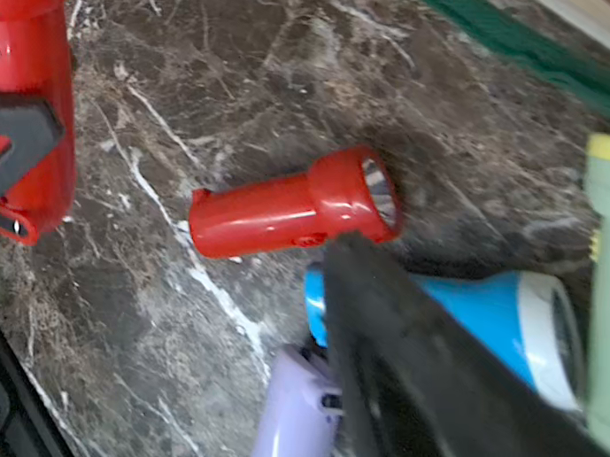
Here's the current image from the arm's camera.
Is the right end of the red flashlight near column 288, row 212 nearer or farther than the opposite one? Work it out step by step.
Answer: Ends: right column 393, row 186; left column 191, row 236
Axis, left to right (right, down, forward): [0.86, -0.24, -0.46]
Result: nearer
